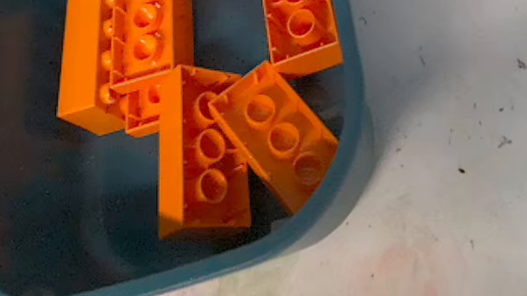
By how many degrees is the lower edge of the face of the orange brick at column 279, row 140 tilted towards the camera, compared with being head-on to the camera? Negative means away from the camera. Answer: 22
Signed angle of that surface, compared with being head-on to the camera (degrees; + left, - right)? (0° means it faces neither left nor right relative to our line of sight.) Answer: 4
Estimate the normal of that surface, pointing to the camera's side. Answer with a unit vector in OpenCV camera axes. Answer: [-0.09, -0.36, -0.93]
